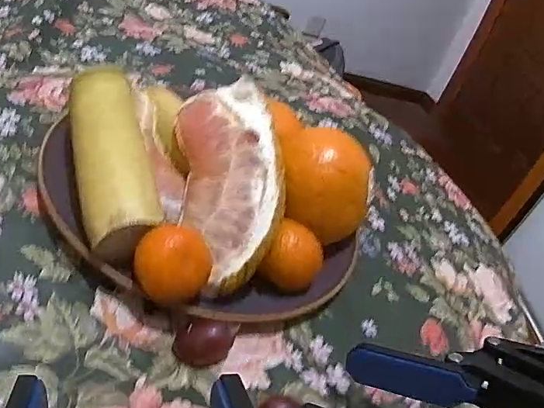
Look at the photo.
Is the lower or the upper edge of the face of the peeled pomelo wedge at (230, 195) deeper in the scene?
Upper.
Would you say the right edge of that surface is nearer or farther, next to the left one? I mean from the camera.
Nearer.
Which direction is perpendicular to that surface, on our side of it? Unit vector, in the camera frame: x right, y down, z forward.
(-0.26, -0.38, -0.89)
